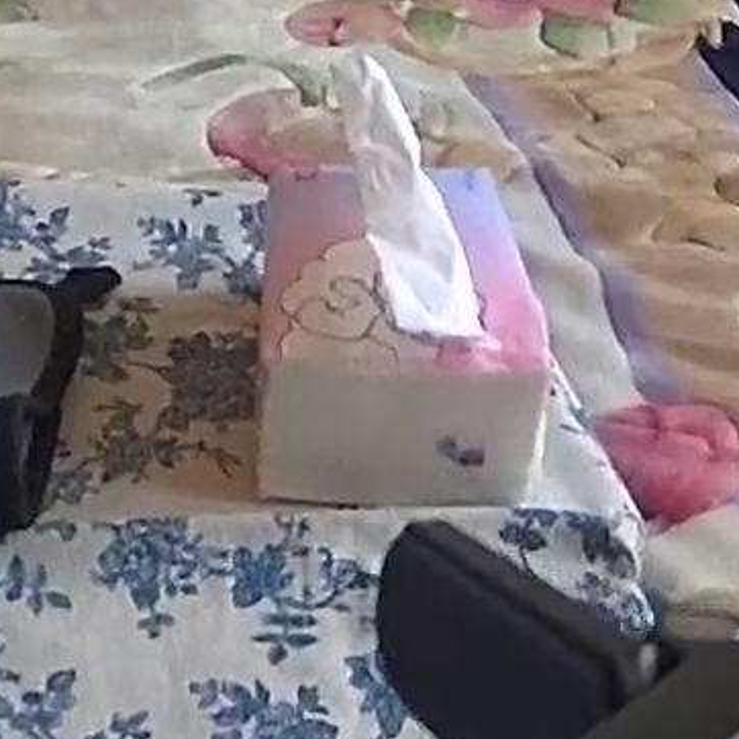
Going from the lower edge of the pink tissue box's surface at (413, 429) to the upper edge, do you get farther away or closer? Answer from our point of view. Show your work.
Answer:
Normal (right, down, forward): (0.08, 0.40, -0.91)
Result: closer
